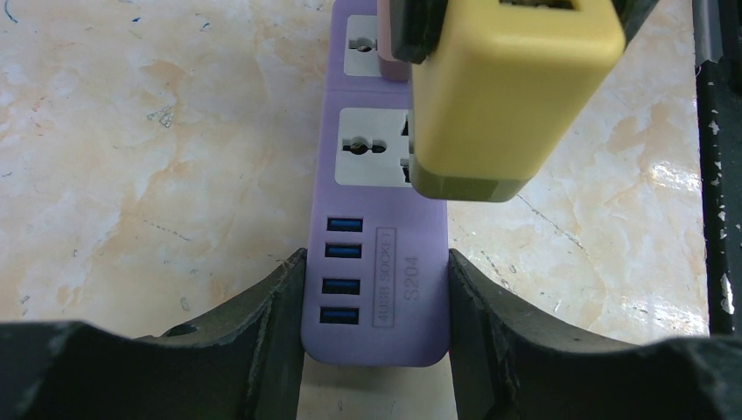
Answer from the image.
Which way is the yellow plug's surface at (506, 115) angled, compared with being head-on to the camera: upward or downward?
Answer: down
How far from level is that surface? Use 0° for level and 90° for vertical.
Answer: 78°
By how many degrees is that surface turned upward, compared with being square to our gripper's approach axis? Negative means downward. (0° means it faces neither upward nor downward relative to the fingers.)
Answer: -7
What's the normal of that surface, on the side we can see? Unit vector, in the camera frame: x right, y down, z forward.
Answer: x=-0.03, y=0.84, z=-0.54
